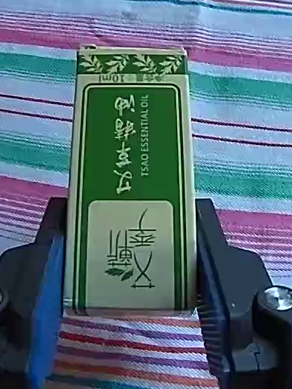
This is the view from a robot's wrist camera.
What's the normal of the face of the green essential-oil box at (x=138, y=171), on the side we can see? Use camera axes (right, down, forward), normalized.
x=0.03, y=-0.29, z=-0.96
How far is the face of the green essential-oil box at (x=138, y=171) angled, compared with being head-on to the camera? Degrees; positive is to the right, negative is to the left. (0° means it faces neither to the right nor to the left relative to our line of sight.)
1
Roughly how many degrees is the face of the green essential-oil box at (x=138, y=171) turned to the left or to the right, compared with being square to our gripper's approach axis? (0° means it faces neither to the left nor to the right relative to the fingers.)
1° left.
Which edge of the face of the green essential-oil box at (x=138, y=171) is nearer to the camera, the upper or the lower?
Lower.
